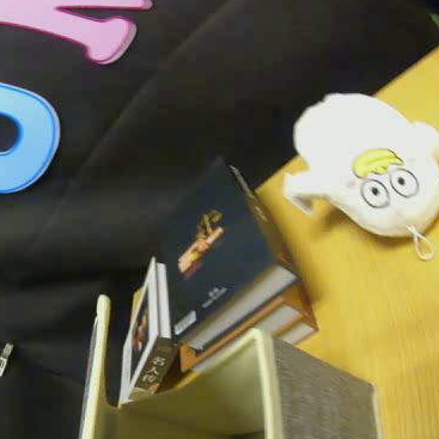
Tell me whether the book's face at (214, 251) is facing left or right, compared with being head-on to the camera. Left.
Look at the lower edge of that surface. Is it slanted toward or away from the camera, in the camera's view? Toward the camera.
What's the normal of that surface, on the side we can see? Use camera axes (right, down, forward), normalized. [-0.77, -0.46, -0.44]
